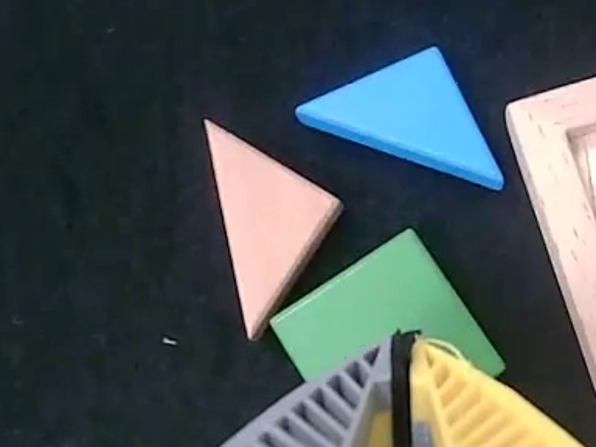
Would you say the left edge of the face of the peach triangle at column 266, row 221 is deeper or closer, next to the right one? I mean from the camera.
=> deeper
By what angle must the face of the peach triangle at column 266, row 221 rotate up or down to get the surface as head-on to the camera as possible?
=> turn it 10° down
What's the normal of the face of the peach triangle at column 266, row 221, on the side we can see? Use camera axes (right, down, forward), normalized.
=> x=-0.23, y=-0.17, z=-0.96
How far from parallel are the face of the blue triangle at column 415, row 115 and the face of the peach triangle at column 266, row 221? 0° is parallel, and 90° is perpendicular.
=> 2°
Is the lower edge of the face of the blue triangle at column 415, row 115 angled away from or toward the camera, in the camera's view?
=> toward the camera
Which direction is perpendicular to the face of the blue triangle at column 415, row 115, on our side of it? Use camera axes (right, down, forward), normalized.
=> x=-0.27, y=-0.17, z=-0.95
